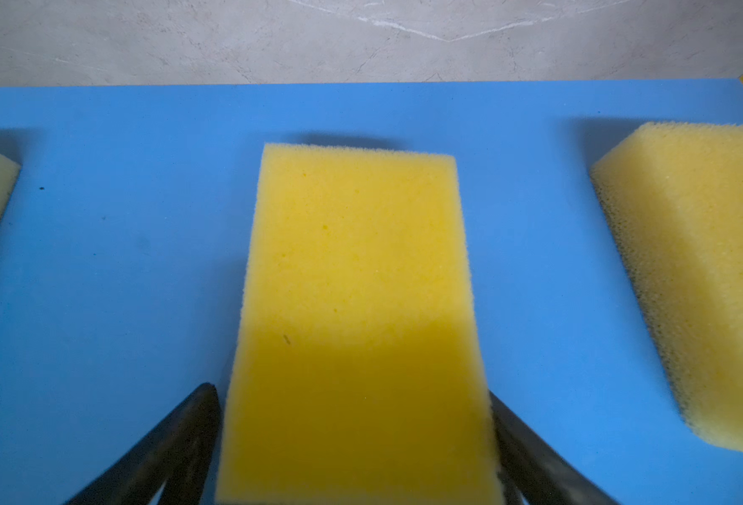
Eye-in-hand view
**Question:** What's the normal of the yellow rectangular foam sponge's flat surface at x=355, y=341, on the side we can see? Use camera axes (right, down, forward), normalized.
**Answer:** x=0.15, y=-0.35, z=-0.92

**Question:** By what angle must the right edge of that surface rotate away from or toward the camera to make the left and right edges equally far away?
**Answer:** turn it toward the camera by 6 degrees

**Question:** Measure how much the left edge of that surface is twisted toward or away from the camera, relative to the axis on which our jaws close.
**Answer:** toward by 2 degrees

